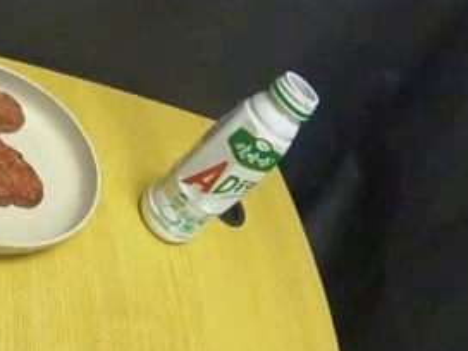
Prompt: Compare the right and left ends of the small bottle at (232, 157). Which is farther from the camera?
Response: The left end

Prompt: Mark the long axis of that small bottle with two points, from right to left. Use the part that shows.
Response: (305, 81) and (151, 230)

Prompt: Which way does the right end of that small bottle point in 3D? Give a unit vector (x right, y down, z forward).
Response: x=0.68, y=-0.66, z=-0.33

